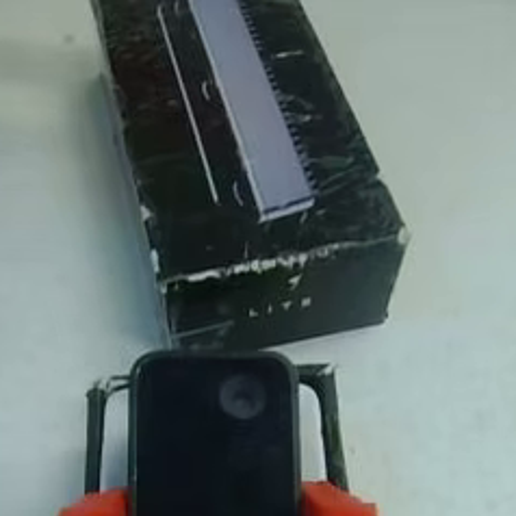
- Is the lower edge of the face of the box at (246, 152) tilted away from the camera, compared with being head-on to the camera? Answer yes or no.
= No.
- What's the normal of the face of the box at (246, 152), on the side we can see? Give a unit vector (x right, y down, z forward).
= [0.02, -0.72, -0.69]
